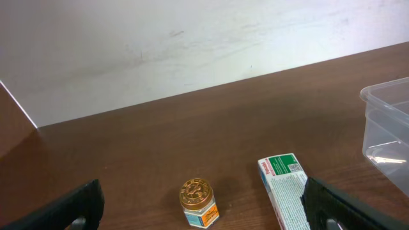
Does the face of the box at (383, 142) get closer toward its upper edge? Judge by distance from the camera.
yes
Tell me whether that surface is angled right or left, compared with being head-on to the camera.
left
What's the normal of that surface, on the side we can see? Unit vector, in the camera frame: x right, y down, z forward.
(-0.96, 0.26, 0.12)
